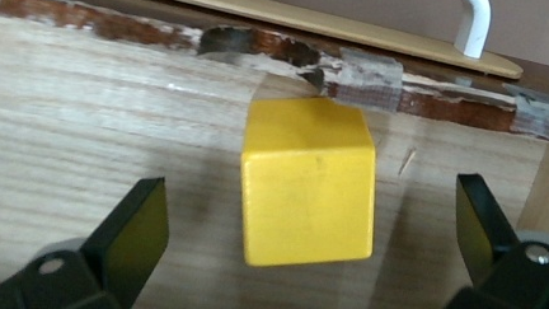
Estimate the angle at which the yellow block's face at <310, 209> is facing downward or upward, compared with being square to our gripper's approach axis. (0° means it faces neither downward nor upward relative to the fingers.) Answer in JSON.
{"direction": "down", "degrees": 7}
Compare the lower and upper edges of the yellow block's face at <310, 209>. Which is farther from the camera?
Lower
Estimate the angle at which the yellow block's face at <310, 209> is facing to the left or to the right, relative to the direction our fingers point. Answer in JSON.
{"direction": "right", "degrees": 7}
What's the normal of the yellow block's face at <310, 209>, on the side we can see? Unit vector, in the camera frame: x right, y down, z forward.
x=0.00, y=0.50, z=-0.87
